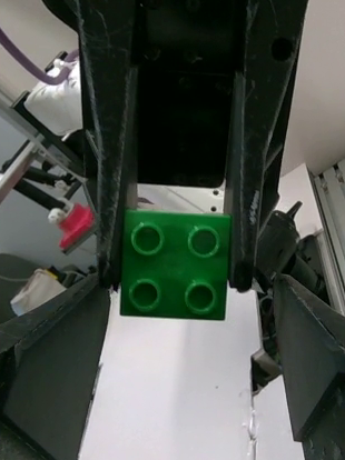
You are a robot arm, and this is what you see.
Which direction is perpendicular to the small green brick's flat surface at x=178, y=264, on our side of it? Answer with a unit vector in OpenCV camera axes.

x=-0.07, y=0.05, z=-1.00

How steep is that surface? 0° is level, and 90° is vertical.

66 degrees

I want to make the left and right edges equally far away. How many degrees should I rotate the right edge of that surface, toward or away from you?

turn it 3 degrees away from me

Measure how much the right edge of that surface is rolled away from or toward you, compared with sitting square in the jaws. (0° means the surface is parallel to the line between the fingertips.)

1 degree away

